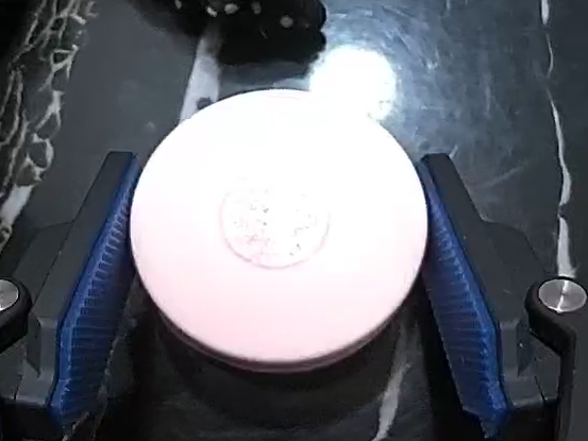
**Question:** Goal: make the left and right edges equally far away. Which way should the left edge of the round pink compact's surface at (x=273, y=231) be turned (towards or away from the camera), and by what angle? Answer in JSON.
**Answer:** {"turn": "towards", "degrees": 4}

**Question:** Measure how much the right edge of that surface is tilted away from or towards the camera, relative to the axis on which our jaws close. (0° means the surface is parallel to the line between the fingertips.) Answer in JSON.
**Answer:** {"direction": "towards", "degrees": 3}

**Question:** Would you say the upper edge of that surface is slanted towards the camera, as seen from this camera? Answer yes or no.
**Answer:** No

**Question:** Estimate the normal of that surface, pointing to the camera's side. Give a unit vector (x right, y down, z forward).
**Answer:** x=-0.04, y=-0.32, z=-0.95

